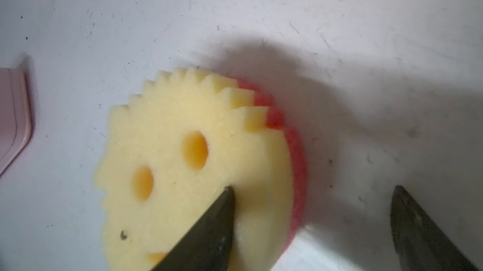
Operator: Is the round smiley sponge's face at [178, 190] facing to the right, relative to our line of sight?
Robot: No
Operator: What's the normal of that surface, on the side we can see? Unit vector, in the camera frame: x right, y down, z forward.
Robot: (-0.64, 0.05, -0.76)
